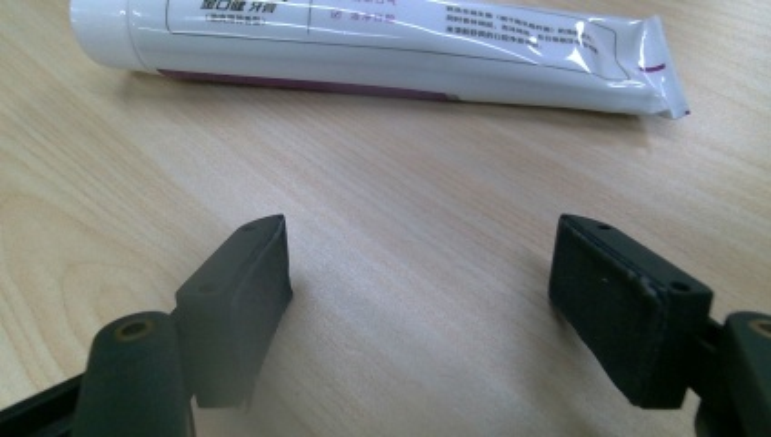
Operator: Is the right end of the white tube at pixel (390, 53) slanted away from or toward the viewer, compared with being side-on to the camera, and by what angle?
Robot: 1 deg toward the viewer.
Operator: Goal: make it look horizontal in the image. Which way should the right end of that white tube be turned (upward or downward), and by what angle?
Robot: Turn it 3 deg upward.
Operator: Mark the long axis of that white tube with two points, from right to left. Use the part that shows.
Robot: (703, 69) and (74, 39)
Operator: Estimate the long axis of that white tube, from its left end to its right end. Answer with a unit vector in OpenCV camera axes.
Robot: (1.00, 0.05, 0.00)
